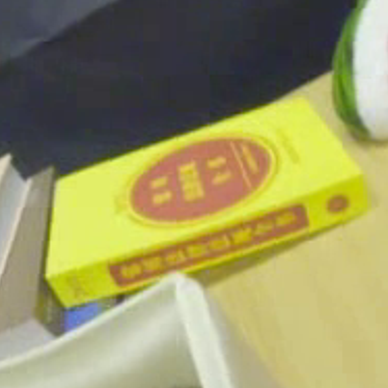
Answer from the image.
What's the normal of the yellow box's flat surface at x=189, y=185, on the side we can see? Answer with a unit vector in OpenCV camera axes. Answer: (-0.34, -0.74, -0.58)
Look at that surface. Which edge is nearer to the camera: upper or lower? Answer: lower
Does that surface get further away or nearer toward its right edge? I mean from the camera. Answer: nearer
